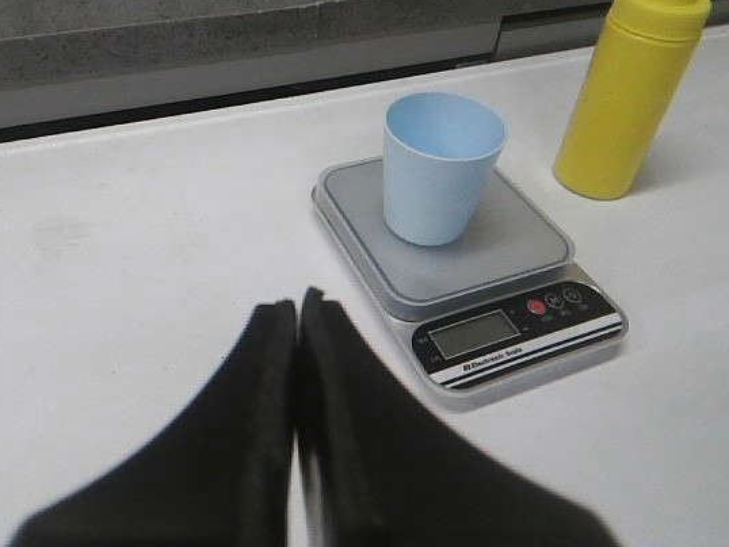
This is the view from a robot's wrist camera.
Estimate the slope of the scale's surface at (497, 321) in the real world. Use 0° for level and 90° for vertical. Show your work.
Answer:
Normal (right, down, forward): [0.17, -0.60, -0.78]
Up: [0.11, -0.69, -0.72]
Result: 7°
